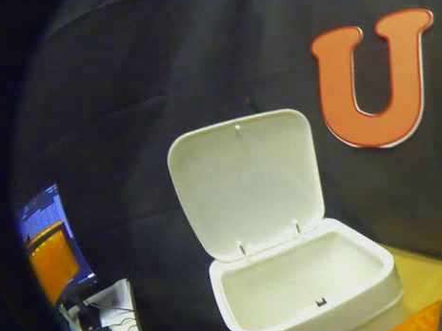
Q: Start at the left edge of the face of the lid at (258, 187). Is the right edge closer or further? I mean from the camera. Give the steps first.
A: Normal (right, down, forward): [0.07, 0.22, -0.97]
Result: Further
